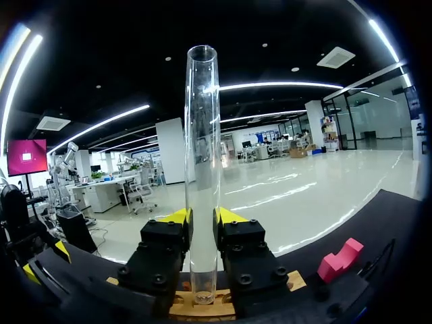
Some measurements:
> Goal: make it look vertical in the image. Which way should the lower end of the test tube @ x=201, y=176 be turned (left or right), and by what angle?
0 degrees
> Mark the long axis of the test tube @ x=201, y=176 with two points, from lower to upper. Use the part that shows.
x=203, y=304 and x=203, y=45
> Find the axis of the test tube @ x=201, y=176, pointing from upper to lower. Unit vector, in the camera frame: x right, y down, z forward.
(0.00, 1.00, -0.01)
